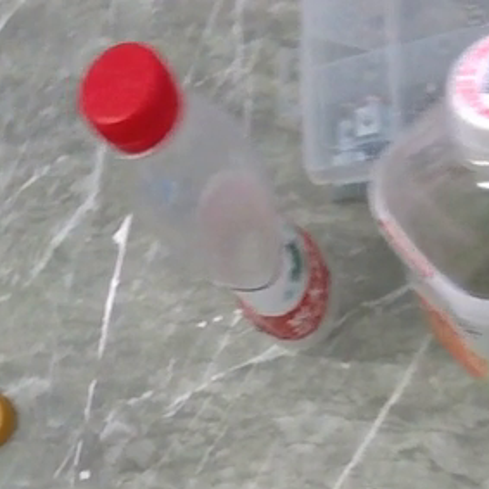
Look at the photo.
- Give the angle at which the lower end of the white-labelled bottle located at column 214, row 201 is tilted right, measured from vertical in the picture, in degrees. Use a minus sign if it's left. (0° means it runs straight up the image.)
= 39
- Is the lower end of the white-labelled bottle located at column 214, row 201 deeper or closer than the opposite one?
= deeper
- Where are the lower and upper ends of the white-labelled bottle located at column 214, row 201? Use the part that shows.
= column 322, row 335 and column 98, row 57
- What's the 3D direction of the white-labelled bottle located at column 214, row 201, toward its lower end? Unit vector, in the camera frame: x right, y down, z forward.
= (0.42, 0.51, 0.75)
